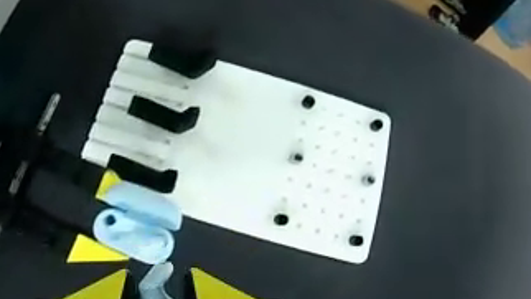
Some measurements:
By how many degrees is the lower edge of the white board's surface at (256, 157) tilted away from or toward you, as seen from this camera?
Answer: 13° toward
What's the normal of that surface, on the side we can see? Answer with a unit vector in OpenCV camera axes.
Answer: x=0.18, y=-0.24, z=-0.95
